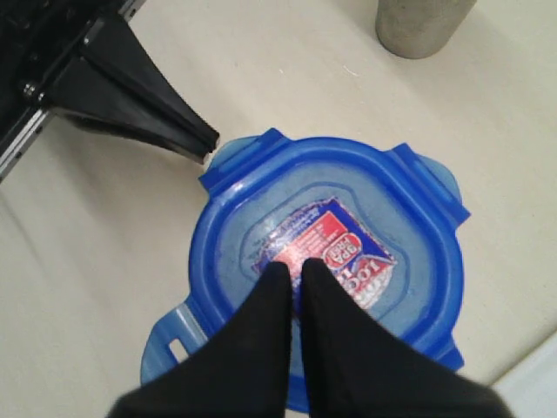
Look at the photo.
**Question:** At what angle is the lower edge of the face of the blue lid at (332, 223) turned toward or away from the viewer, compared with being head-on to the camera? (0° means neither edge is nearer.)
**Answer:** 12 deg toward the viewer.

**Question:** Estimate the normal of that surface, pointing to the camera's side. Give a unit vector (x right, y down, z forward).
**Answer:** [-0.01, -0.24, -0.97]

